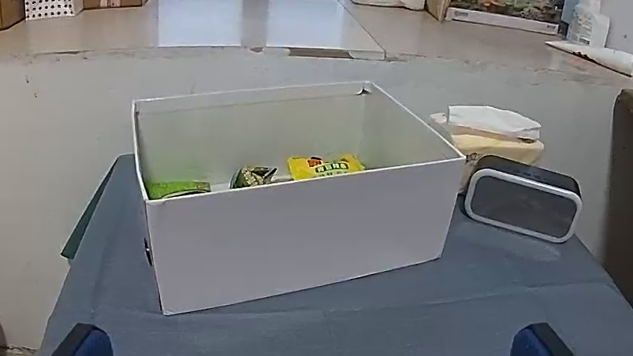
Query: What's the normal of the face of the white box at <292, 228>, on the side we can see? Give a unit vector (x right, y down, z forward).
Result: [0.37, 0.51, -0.78]
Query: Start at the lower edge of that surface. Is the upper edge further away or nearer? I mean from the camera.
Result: Nearer
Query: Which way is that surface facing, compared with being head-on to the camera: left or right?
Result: Right
